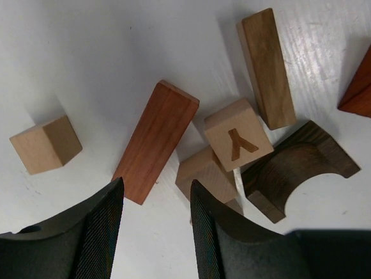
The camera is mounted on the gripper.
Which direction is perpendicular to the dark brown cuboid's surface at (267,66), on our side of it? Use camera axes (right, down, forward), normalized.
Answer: [-0.11, 0.40, -0.91]
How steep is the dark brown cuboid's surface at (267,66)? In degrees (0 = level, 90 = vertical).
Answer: 3°
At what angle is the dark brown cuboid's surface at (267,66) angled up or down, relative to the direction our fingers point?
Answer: 23° up
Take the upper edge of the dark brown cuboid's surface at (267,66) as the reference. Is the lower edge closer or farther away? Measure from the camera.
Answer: farther away
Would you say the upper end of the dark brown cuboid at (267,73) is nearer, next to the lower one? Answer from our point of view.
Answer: yep
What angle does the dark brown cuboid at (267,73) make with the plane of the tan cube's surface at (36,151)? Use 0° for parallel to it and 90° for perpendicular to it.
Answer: 1°
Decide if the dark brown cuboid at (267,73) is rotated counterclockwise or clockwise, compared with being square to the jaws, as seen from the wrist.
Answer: counterclockwise
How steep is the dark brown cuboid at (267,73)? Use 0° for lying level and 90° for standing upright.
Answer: 1°
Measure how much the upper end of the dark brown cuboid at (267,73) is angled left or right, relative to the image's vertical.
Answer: 14° left
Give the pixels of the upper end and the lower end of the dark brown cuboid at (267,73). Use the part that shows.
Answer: (252,14) and (280,128)
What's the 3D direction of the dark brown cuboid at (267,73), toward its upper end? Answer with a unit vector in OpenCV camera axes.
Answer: [-0.35, -0.87, -0.33]
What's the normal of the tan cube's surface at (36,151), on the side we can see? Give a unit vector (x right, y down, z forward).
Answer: [-0.08, 0.36, -0.93]
